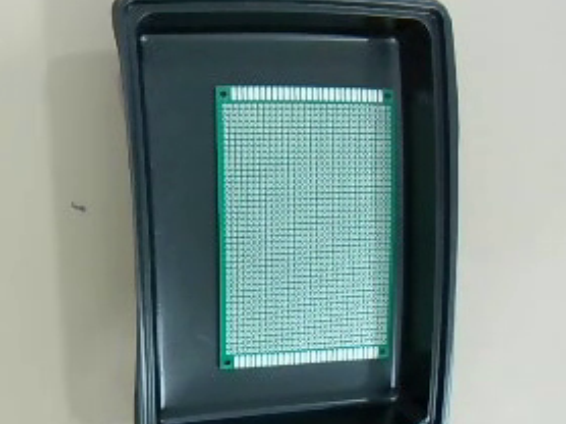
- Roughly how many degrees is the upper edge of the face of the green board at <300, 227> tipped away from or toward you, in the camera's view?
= 7 deg toward
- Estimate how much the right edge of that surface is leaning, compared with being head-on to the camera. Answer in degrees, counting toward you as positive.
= -19
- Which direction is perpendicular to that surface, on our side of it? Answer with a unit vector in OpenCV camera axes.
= (0.31, 0.09, -0.95)
